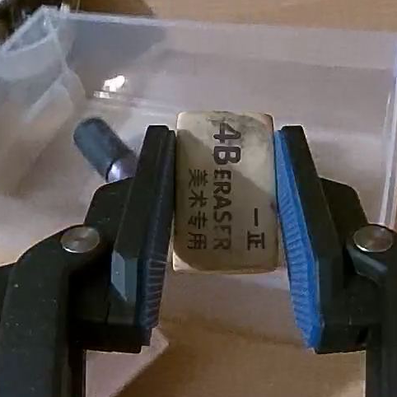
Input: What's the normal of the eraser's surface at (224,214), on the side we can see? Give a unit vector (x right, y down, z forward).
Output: x=-0.06, y=-0.19, z=-0.98
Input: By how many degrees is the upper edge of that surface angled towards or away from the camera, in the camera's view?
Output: 9 deg away
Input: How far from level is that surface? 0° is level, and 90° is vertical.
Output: 27 deg
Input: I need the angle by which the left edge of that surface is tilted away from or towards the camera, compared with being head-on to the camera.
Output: 1 deg away
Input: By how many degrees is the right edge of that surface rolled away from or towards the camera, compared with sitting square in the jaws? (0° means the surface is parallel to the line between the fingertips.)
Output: 2 deg towards
